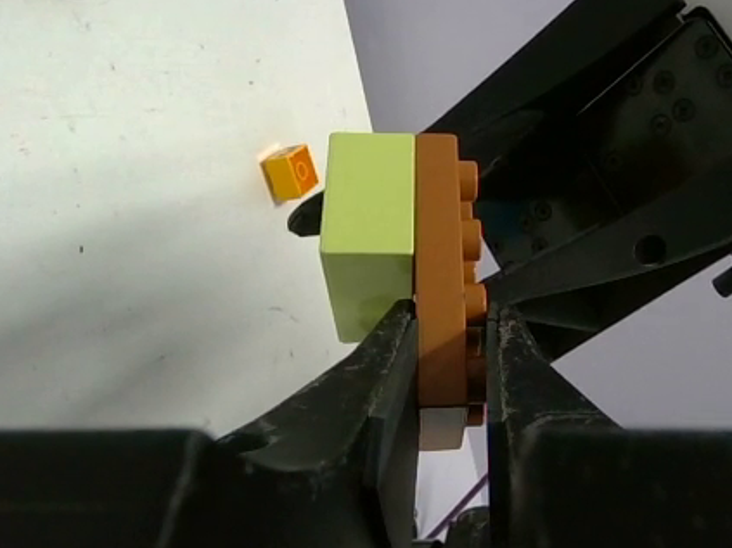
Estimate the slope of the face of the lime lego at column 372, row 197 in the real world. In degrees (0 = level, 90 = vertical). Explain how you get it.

Normal (right, down, forward): (-0.10, -0.45, -0.89)
Up: (0.89, -0.10, -0.44)
Result: 70°

